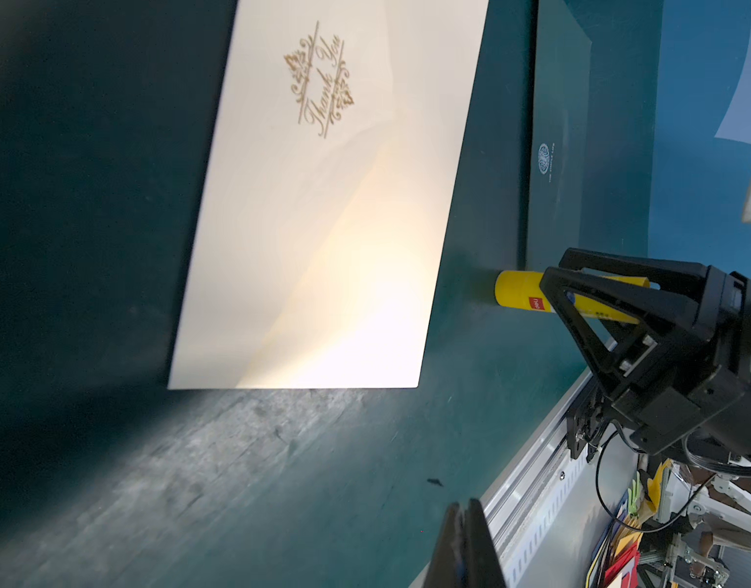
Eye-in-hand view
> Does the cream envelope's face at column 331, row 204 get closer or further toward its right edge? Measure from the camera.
further
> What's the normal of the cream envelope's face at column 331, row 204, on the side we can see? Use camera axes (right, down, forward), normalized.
[0.56, 0.11, -0.82]
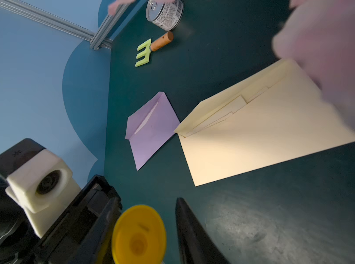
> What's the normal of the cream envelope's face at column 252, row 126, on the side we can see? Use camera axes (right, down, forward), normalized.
[-0.65, -0.05, -0.76]
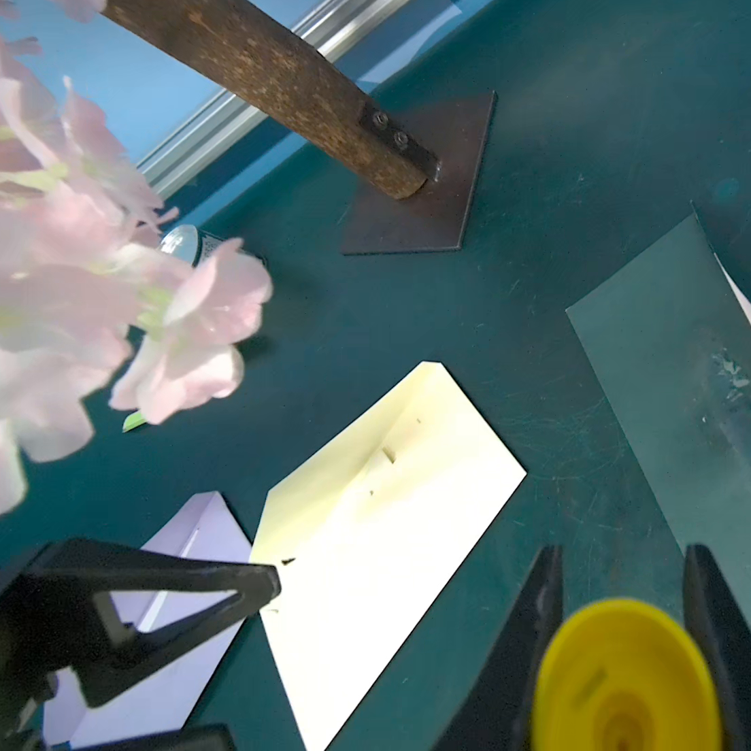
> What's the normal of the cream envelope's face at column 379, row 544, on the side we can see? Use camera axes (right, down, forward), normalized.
[-0.73, -0.23, -0.64]
